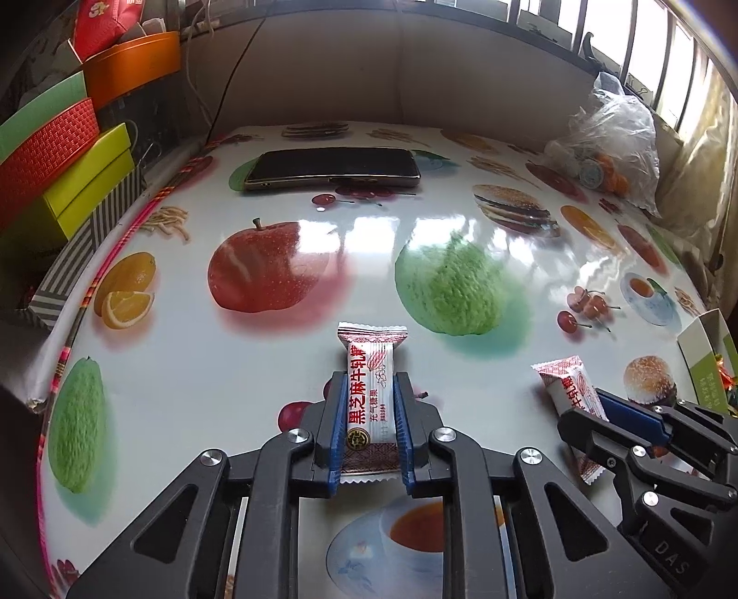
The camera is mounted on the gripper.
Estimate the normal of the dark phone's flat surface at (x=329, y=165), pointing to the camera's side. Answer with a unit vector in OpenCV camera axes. (0.04, -0.59, -0.80)
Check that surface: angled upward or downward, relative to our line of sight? up
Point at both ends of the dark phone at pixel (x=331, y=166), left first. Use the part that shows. (x=243, y=172) and (x=420, y=168)
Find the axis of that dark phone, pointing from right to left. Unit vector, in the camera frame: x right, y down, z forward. (-1.00, 0.00, -0.05)
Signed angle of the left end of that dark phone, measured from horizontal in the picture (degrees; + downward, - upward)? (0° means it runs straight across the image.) 1
